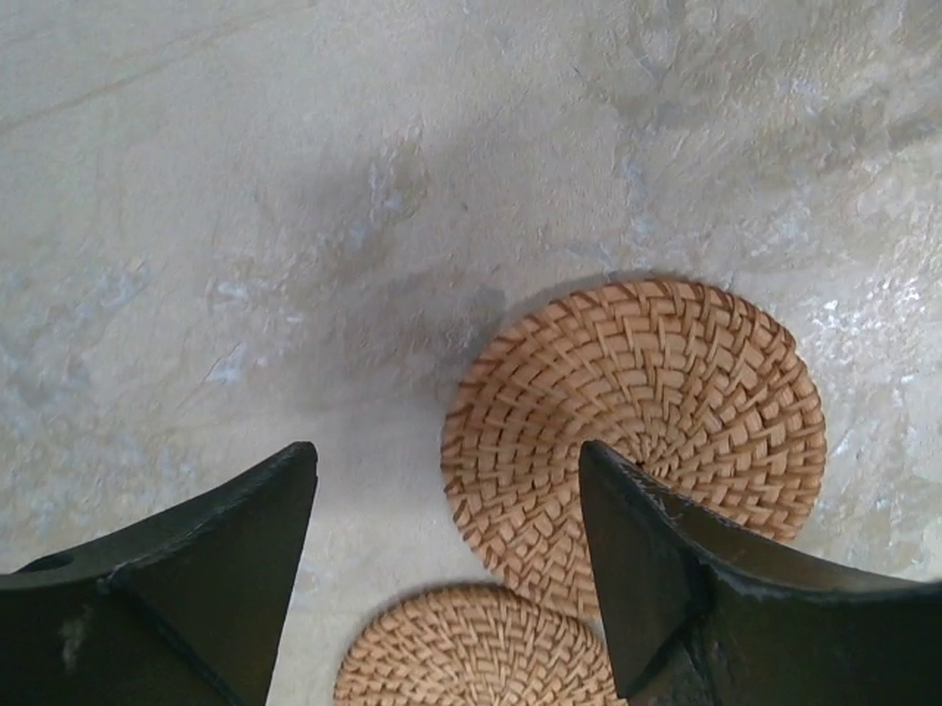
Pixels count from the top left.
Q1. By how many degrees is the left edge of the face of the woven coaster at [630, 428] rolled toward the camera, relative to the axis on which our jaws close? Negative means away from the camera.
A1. -3

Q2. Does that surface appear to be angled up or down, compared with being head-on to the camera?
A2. Down.

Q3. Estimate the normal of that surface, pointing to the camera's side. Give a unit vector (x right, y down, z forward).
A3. (-0.05, 0.30, -0.95)

